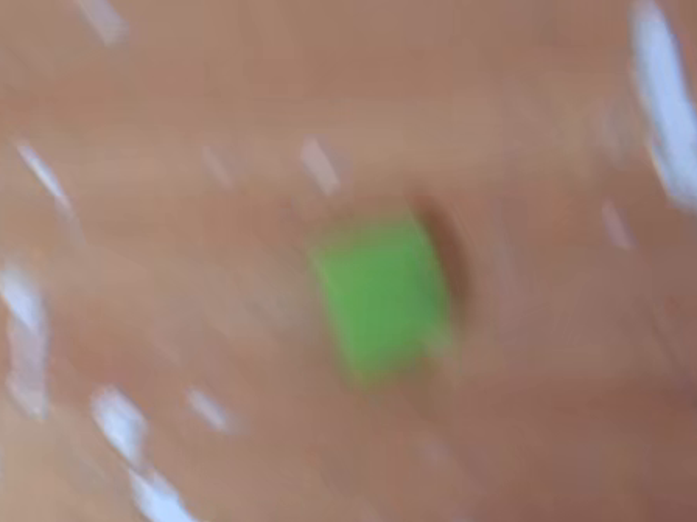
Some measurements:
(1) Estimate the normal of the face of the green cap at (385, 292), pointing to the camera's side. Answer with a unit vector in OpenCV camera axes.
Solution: x=-0.01, y=-0.32, z=-0.95
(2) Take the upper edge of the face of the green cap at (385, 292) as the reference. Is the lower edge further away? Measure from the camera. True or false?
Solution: false
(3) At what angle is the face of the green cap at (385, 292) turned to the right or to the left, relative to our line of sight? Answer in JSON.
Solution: {"direction": "right", "degrees": 2}
